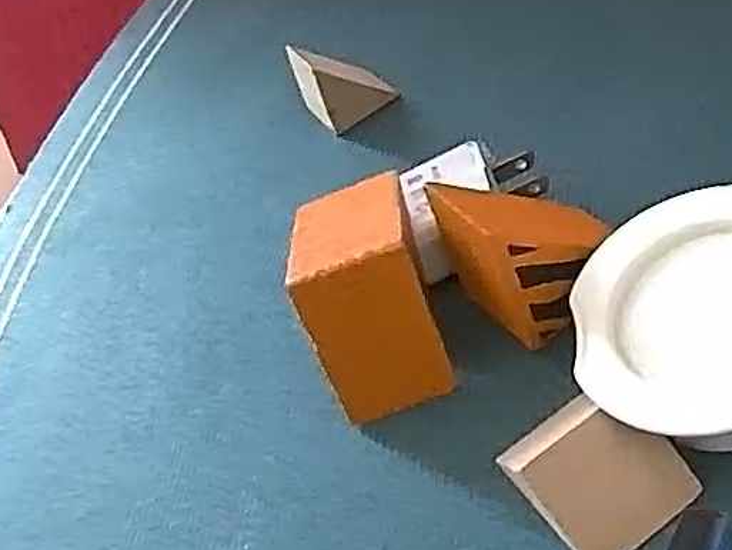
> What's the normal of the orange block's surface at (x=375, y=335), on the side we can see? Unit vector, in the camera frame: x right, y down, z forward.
[-0.05, 0.48, -0.87]
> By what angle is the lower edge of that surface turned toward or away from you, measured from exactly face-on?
away by 33 degrees
